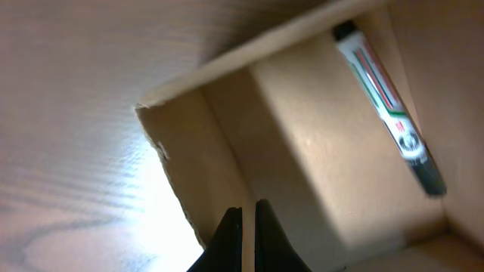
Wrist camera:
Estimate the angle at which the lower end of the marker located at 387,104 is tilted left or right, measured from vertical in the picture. right by 30 degrees
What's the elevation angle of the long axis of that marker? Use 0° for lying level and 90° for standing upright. 0 degrees
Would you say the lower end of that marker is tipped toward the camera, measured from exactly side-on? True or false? false
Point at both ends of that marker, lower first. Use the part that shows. 440,196 and 340,23
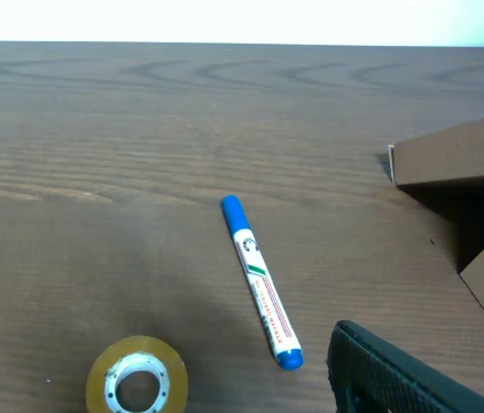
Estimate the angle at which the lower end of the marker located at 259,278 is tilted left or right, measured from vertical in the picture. right by 21 degrees
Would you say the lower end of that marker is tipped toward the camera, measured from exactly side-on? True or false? true
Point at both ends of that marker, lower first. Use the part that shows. 293,370 and 227,195
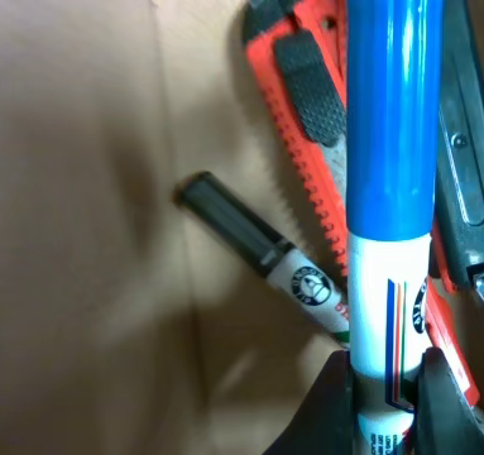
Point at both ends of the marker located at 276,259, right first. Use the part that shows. 359,333 and 188,180
